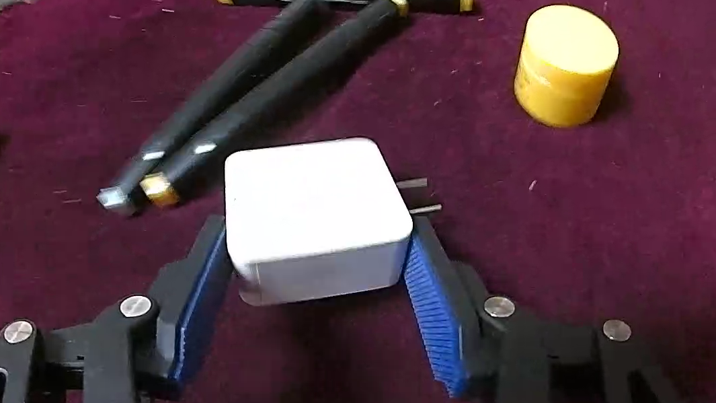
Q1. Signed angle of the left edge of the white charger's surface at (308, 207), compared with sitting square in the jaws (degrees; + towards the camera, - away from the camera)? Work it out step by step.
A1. Normal (right, down, forward): [0.07, -0.71, -0.70]
Line between the fingertips: [0.99, -0.01, 0.11]
Result: 0

